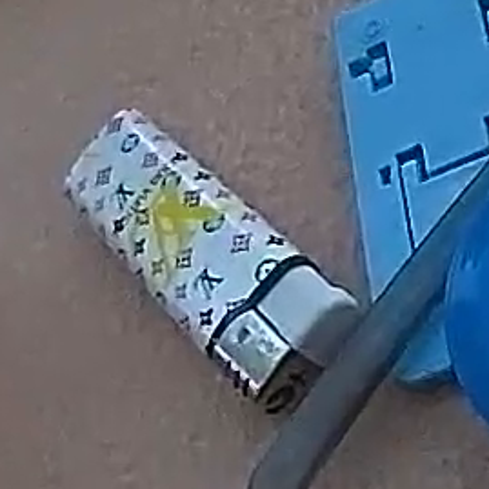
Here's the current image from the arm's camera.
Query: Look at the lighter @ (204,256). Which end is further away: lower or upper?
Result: Upper
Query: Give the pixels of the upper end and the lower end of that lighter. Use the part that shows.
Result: (89,140) and (321,371)
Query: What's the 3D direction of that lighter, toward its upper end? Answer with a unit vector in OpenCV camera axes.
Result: [-0.50, -0.47, 0.73]
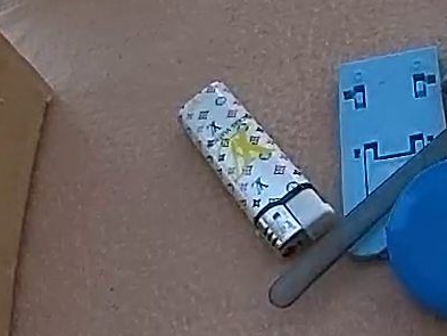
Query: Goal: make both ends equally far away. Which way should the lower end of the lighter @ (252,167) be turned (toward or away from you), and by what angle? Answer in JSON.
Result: {"turn": "away", "degrees": 41}
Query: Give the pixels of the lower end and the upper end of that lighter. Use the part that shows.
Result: (308,241) and (197,92)
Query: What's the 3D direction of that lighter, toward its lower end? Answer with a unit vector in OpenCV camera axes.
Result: [0.43, 0.60, -0.67]
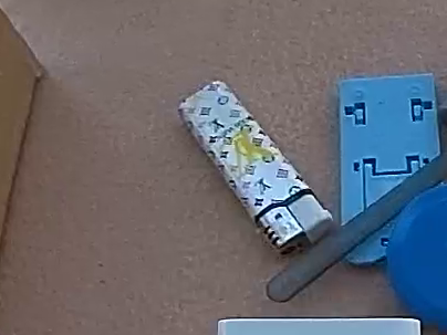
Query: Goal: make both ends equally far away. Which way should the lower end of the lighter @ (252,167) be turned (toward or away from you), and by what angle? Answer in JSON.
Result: {"turn": "away", "degrees": 35}
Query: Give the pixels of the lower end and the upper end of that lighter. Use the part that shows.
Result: (308,245) and (196,90)
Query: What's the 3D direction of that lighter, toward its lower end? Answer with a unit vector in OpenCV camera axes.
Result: [0.46, 0.67, -0.59]
